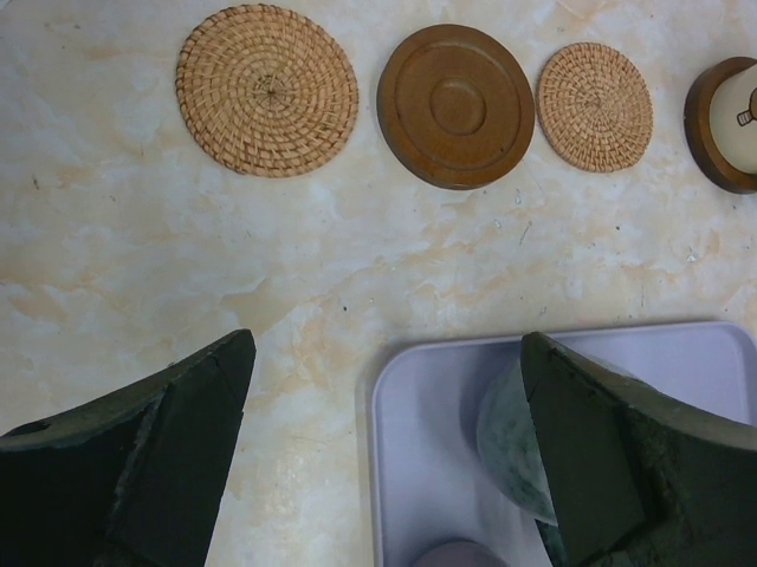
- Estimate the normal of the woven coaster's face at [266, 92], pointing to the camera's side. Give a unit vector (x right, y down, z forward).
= x=0.24, y=-0.07, z=-0.97
